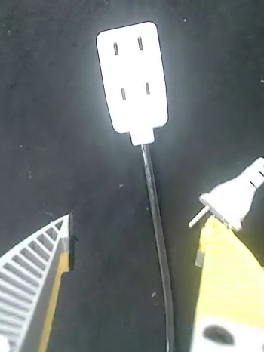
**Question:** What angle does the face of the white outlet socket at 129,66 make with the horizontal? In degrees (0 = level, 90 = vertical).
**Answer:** 6°.

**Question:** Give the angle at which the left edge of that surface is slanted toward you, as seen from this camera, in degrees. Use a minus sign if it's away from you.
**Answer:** -1

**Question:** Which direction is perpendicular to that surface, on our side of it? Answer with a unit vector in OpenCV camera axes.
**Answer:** (-0.01, 0.20, -0.98)

